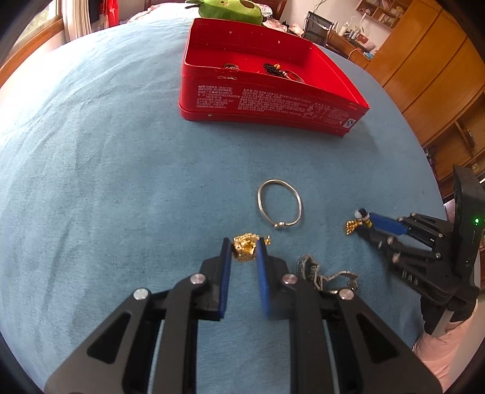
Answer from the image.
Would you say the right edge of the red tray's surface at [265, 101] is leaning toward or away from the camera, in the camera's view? away from the camera
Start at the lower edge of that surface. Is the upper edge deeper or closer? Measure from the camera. closer
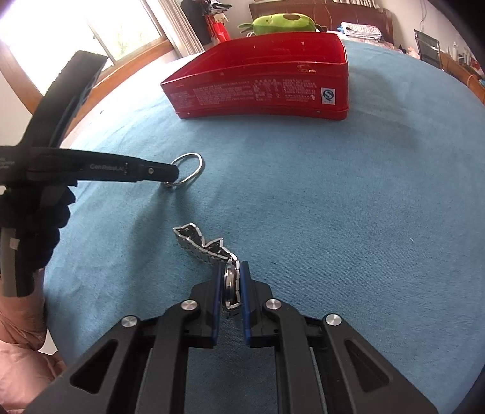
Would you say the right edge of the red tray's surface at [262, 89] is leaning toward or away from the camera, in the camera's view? toward the camera
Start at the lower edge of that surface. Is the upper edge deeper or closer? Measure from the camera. closer
